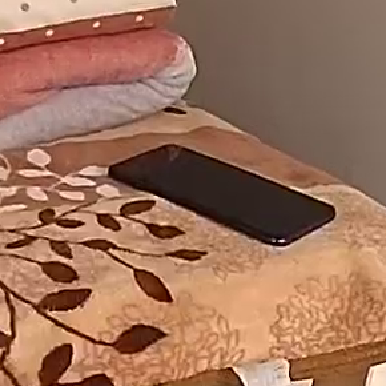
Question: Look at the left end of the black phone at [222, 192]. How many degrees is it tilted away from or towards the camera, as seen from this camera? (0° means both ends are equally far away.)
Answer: Away by 26 degrees

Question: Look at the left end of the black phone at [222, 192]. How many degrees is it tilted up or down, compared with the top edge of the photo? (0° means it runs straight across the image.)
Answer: Up by 20 degrees

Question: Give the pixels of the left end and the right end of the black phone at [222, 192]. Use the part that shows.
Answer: [113, 156] and [329, 233]

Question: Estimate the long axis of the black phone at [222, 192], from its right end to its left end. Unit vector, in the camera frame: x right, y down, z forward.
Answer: [-0.84, -0.31, 0.46]

